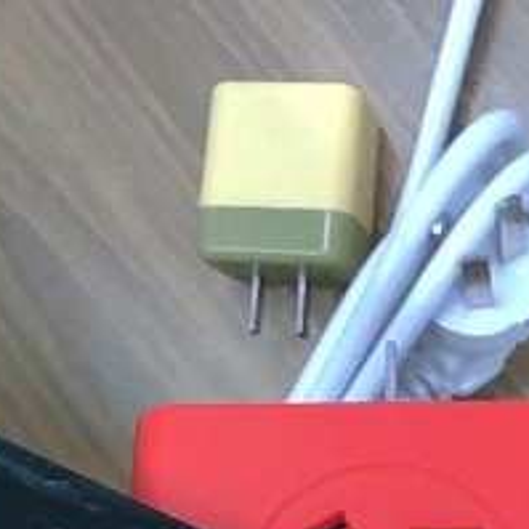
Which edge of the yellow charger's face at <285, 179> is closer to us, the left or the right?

right

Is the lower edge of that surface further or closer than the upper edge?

closer

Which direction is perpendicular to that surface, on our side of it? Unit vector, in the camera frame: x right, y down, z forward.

x=-0.40, y=-0.24, z=-0.88

